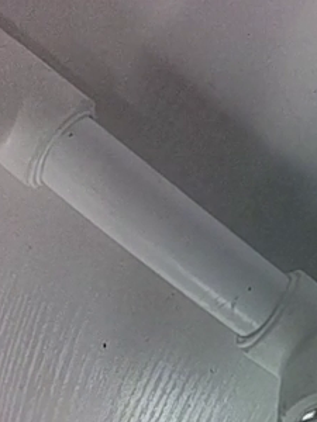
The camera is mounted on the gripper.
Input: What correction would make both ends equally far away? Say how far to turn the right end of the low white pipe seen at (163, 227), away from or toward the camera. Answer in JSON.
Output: {"turn": "away", "degrees": 3}
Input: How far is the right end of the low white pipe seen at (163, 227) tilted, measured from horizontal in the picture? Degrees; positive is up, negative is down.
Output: -39
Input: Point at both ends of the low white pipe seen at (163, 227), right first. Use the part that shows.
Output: (272, 313) and (55, 139)
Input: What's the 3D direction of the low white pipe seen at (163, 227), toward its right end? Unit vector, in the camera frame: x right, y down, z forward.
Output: (0.78, 0.62, -0.07)
